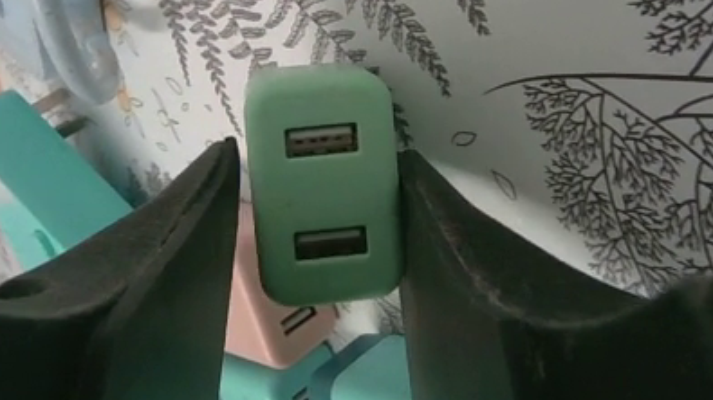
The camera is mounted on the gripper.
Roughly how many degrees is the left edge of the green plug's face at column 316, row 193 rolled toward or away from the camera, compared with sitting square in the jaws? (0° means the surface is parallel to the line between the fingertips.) 2 deg toward
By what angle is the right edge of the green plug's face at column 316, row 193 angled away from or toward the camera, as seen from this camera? 1 deg away
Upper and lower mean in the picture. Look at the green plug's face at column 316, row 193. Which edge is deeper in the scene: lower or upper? lower
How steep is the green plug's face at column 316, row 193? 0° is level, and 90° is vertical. 52 deg
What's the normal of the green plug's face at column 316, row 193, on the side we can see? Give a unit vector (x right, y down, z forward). x=0.07, y=0.31, z=-0.95
